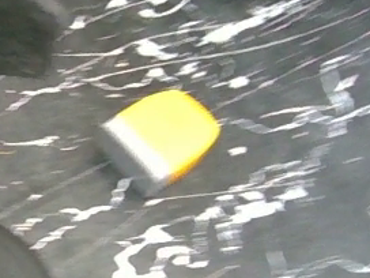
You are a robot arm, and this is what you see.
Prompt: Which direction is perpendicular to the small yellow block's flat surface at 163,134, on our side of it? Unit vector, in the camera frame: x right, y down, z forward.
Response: x=0.33, y=-0.52, z=-0.79

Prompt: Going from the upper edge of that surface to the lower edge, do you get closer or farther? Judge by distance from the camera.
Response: Closer

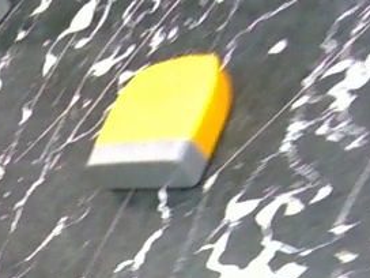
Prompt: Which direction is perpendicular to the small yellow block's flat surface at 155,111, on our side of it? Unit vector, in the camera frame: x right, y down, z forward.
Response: x=-0.37, y=-0.57, z=-0.73

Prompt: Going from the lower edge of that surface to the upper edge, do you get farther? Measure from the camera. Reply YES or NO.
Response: YES

